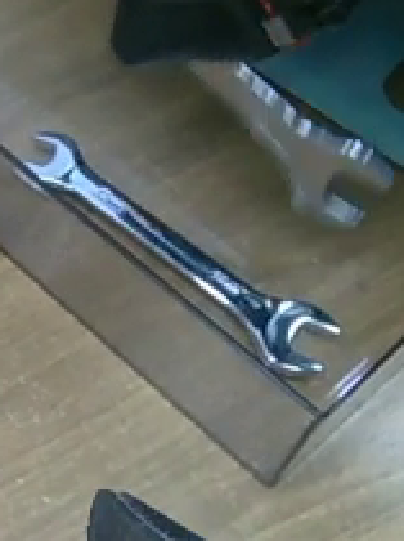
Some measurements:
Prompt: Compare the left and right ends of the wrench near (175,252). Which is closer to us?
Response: The right end

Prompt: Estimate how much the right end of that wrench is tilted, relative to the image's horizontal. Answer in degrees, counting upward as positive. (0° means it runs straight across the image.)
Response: -36

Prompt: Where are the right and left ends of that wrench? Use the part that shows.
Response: (328,362) and (30,147)

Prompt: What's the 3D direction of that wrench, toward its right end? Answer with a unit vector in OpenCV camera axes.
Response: x=0.77, y=0.59, z=-0.24

